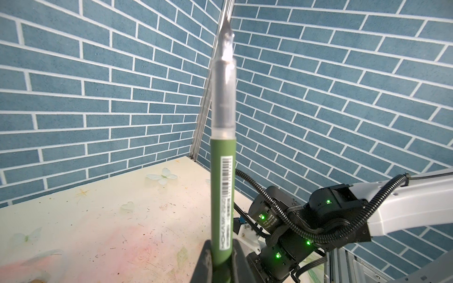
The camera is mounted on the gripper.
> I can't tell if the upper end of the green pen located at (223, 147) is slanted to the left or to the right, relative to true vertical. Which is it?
to the left
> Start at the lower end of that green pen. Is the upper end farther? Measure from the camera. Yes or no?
no
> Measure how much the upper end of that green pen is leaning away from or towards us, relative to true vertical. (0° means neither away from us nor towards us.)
11 degrees away from us
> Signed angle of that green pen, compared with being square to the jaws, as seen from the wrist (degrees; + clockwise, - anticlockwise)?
1
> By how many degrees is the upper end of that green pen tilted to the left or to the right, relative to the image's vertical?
1 degree to the right
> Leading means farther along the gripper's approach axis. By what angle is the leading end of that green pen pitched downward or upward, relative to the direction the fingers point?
75 degrees upward
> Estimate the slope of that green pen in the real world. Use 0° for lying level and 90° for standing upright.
69 degrees
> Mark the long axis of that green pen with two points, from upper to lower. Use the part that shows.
(225, 19) and (221, 269)
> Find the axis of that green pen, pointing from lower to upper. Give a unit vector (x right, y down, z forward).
x=0.02, y=-0.99, z=-0.12
